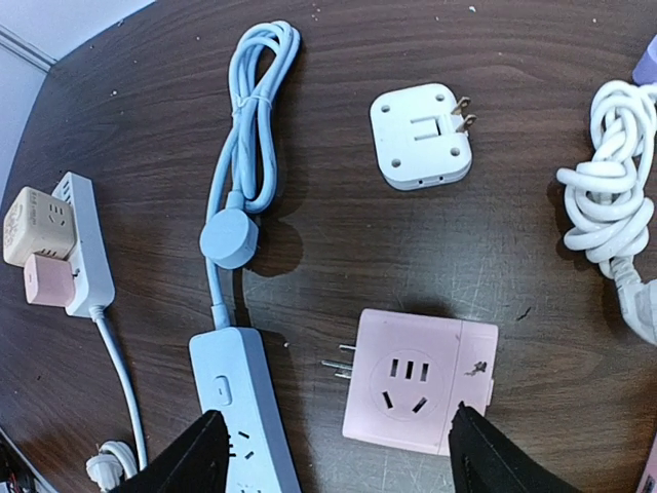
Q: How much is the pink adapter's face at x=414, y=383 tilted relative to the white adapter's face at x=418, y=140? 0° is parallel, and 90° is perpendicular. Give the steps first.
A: Normal (right, down, forward): x=-0.33, y=-0.20, z=-0.92
Other normal: x=-0.33, y=-0.18, z=-0.93
Result: 1 deg
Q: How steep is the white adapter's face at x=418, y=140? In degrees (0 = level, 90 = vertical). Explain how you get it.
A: Normal (right, down, forward): x=-0.33, y=-0.18, z=-0.93
Up: x=-0.33, y=-0.20, z=-0.93
Result: 1 deg
